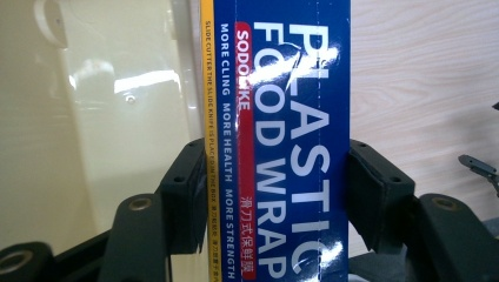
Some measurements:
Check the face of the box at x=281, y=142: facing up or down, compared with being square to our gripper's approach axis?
up
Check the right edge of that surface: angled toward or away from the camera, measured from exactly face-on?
away
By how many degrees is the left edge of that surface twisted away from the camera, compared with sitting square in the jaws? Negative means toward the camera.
-6
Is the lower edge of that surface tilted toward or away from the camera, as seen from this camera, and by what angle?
4 degrees away
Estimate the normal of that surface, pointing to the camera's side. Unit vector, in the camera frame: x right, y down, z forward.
(0.11, 0.05, -0.99)
